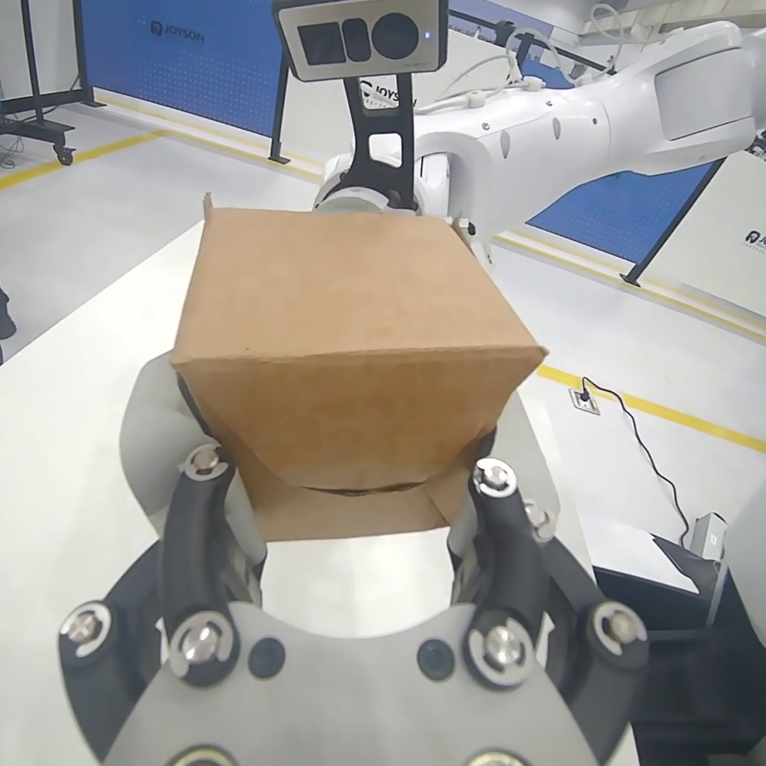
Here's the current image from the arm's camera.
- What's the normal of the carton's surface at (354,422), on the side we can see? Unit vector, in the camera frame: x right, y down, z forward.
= [0.16, 0.69, -0.71]
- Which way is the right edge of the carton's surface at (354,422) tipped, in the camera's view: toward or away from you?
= Away.
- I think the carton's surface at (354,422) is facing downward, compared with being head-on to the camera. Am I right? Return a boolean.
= True
